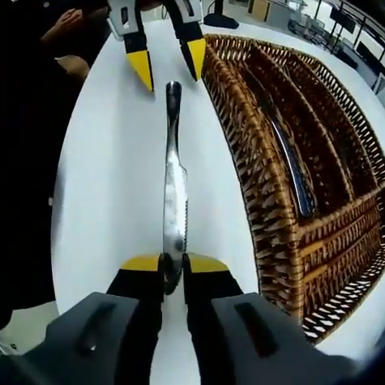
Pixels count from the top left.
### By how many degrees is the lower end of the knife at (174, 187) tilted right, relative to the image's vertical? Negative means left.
2

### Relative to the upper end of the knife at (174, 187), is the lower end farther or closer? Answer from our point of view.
Closer.

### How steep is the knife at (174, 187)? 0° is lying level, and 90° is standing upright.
3°.

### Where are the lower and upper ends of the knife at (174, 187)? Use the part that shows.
(176, 293) and (171, 81)

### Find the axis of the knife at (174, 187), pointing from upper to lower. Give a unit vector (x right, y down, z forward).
[0.06, 0.97, -0.25]

